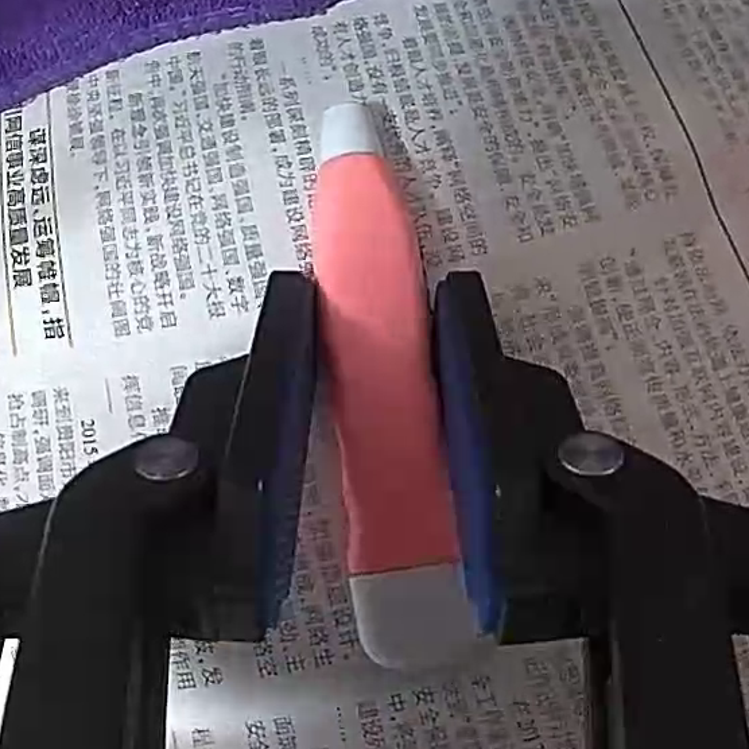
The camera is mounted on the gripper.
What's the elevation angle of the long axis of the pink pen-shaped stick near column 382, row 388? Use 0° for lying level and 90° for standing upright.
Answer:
4 degrees.
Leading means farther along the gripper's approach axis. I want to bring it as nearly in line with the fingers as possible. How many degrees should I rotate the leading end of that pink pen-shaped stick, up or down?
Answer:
Turn it down by 36 degrees.
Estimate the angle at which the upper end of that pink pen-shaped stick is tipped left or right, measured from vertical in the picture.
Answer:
Left by 7 degrees.
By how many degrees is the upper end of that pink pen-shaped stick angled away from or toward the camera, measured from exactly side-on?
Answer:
Away by 20 degrees.
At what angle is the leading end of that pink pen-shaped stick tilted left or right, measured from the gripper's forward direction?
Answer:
Left by 7 degrees.
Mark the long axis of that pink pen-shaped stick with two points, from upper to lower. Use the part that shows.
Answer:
column 350, row 103 and column 417, row 669
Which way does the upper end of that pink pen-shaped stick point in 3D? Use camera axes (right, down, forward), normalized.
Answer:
x=-0.11, y=-0.94, z=0.32
